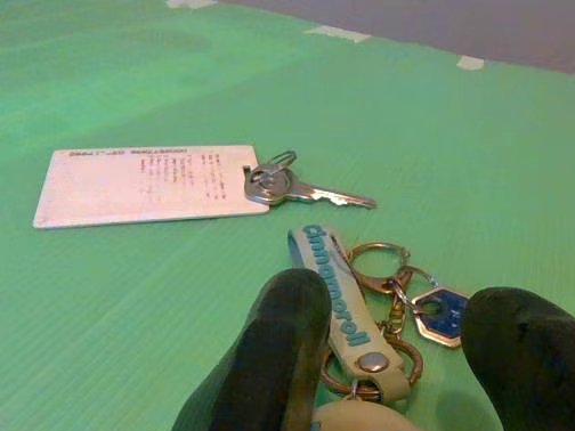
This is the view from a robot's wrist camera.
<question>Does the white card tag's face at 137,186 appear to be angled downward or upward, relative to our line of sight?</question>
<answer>up</answer>
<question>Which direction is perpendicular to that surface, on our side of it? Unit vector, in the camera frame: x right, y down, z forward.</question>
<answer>[-0.02, -0.81, -0.58]</answer>
